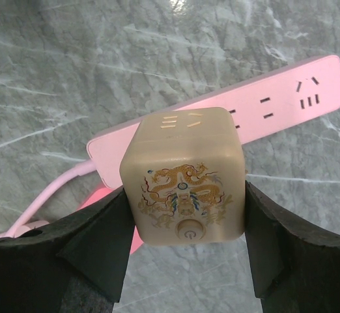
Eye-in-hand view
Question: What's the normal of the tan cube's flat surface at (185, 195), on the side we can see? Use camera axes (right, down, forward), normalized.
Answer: (-0.09, 0.46, -0.88)

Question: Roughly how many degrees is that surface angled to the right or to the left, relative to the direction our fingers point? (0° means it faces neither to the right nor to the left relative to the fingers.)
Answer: 1° right

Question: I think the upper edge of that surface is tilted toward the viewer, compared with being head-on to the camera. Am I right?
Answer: yes

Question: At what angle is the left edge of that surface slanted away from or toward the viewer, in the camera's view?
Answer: 3° away

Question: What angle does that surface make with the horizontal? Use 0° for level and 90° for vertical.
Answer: 11°

